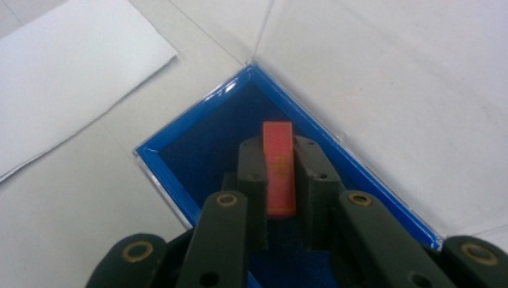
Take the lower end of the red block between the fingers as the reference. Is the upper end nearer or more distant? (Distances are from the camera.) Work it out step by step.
Ends: upper (277, 121); lower (283, 217)
Axis, lower to upper (right, down, forward): (-0.02, -0.92, 0.39)
Result: more distant
